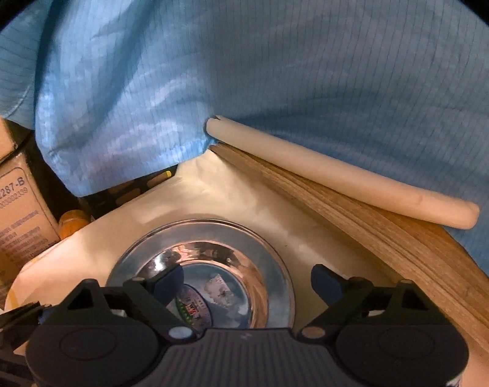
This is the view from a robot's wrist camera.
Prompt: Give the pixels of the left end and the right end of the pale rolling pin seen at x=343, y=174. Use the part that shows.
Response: x=204, y=131 and x=471, y=234

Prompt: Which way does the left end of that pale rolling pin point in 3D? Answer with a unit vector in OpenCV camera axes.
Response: (-0.81, -0.34, 0.48)

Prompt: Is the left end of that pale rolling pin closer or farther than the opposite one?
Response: Farther

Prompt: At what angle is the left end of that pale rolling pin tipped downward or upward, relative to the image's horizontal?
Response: Up by 21°

